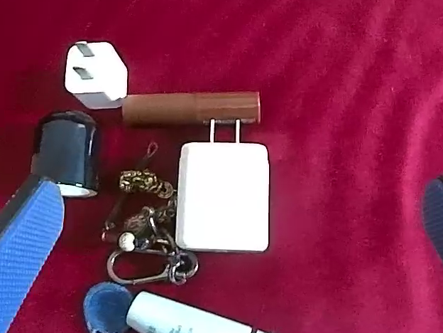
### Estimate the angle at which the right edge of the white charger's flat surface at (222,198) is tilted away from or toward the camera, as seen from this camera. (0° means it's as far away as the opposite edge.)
toward by 4 degrees

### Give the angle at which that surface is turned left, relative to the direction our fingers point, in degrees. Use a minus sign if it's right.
1

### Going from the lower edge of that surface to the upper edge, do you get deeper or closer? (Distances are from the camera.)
deeper

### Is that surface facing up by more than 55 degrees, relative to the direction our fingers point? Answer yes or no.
no

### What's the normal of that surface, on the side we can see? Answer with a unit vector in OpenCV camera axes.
x=-0.06, y=-0.22, z=-0.97

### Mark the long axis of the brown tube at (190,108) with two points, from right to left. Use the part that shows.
(259,104) and (121,111)

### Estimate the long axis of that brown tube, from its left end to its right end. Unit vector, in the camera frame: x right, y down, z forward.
x=1.00, y=-0.05, z=-0.07

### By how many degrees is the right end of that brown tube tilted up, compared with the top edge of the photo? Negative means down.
3

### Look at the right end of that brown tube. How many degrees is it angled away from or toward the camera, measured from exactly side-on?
toward by 8 degrees

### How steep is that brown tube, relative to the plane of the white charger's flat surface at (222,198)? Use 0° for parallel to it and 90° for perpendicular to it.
1 degree

